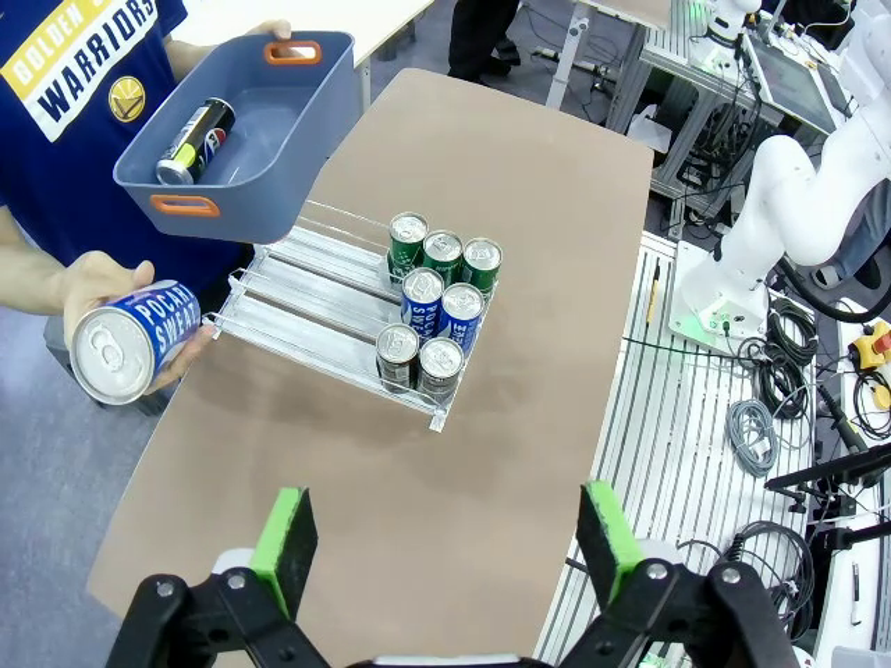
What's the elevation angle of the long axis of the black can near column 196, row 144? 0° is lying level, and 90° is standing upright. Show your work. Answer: Ends: lower column 166, row 187; upper column 228, row 103
Axis, upper to lower (right, down, forward): [-0.20, 0.86, -0.48]
Up: [0.09, -0.44, -0.89]
Result: 2 degrees
